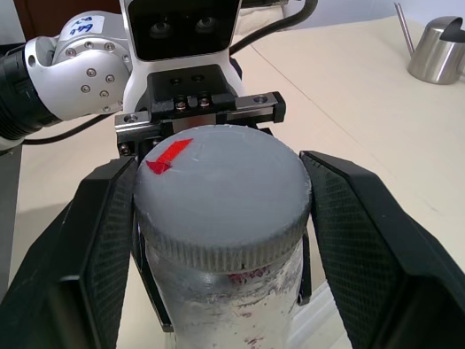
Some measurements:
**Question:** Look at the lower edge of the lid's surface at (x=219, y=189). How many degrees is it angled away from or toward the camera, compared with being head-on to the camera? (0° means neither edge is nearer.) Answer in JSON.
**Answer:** {"direction": "toward", "degrees": 42}

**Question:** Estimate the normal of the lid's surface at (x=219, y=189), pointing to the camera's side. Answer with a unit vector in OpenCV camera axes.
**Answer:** x=0.01, y=-0.69, z=-0.72

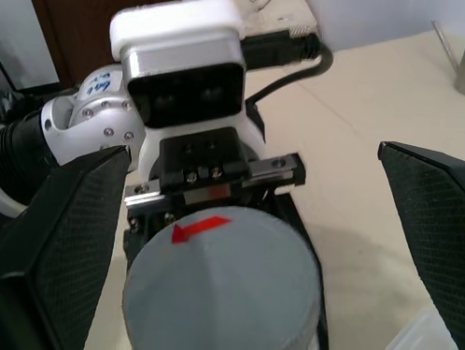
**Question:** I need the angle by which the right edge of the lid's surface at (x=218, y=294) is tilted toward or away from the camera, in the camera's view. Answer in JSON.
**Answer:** {"direction": "toward", "degrees": 12}

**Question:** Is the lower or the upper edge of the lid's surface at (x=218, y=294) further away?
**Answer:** the upper edge

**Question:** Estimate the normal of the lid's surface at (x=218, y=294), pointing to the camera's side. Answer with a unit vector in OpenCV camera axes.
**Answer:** x=-0.16, y=-0.74, z=-0.66

